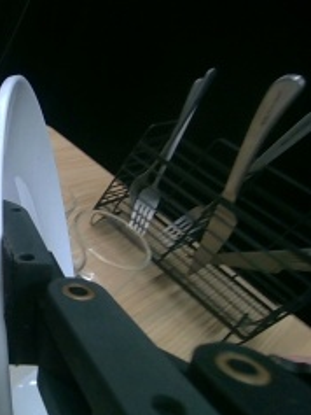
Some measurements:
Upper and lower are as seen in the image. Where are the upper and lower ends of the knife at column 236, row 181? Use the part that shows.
column 284, row 74 and column 196, row 275
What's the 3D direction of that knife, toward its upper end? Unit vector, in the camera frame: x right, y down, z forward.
(0.17, -0.75, -0.64)
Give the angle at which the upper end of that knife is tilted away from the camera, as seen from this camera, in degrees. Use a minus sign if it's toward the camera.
-36
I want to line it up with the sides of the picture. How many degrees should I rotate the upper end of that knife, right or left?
turn it left by 23 deg
